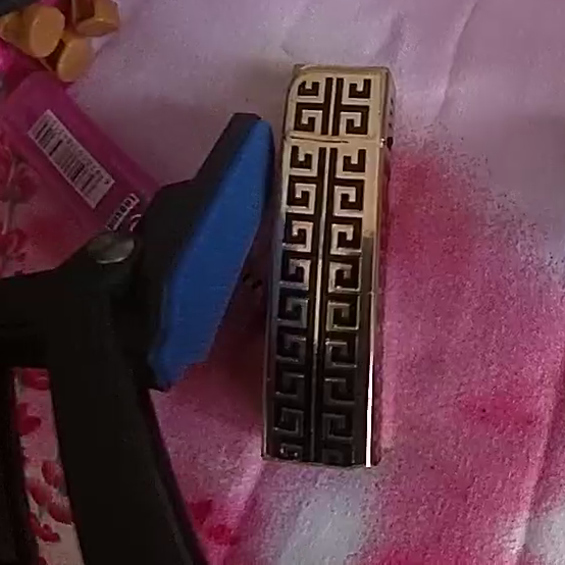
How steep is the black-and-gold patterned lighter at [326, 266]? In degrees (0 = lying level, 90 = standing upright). 3 degrees
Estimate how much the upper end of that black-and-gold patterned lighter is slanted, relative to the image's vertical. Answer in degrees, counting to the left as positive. -3
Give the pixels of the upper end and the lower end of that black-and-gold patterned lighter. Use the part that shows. [339, 63] and [320, 466]
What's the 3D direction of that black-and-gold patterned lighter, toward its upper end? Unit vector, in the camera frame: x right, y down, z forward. x=0.08, y=-1.00, z=-0.01
